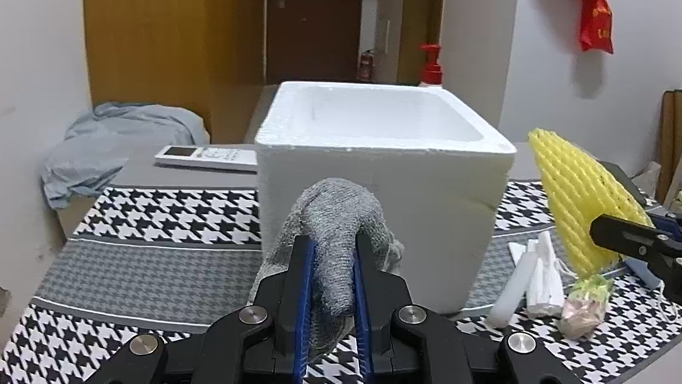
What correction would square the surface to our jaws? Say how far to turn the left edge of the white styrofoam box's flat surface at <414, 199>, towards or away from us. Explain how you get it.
Normal (right, down, forward): (0.06, 0.51, -0.86)
Line between the fingertips: (1.00, 0.00, 0.04)
Result: Turn it 2 deg away from us
